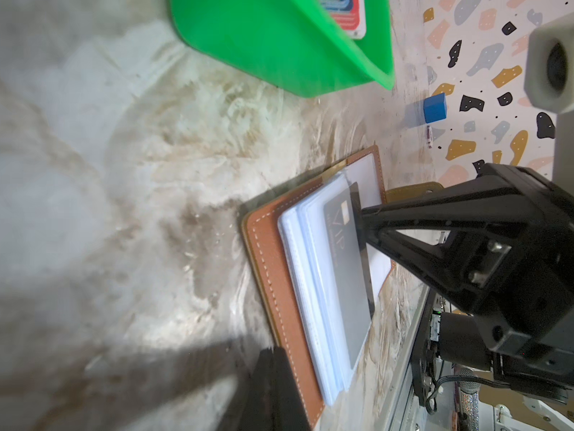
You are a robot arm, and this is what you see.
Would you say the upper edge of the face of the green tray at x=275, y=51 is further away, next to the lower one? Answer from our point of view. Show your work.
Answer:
Normal (right, down, forward): [-0.05, 0.99, 0.15]
Result: no
